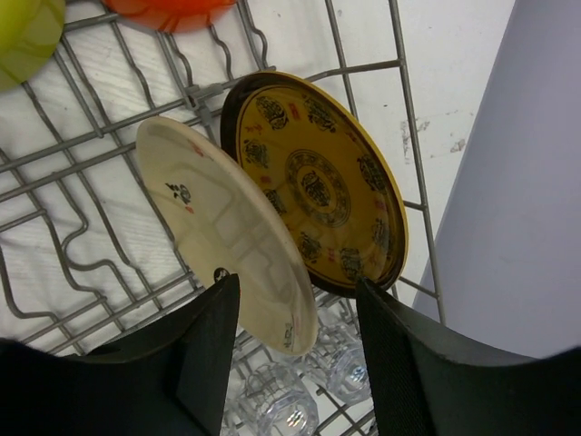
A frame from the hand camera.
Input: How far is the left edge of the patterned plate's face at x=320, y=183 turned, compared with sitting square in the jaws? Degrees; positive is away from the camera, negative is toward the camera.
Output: 44
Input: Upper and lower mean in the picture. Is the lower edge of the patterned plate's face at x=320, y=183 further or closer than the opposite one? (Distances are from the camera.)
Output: Further.
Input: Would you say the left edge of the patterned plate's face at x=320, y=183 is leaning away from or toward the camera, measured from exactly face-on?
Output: Away.
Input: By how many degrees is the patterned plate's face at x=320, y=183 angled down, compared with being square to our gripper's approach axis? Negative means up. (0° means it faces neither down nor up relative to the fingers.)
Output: -5
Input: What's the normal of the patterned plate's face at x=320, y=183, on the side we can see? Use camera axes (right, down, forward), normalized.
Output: x=-0.71, y=0.50, z=-0.50
